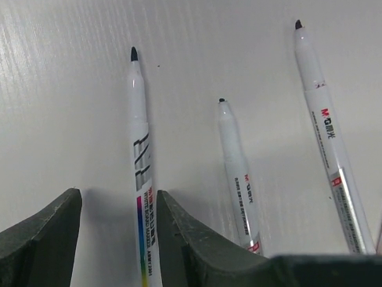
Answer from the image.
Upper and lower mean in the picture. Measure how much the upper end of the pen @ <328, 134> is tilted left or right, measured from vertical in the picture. 17 degrees left
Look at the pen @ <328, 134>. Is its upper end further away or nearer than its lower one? nearer
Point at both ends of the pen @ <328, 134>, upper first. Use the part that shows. <294, 21> and <364, 254>
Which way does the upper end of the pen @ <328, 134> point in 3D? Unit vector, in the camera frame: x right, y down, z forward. [-0.34, -0.93, -0.15]
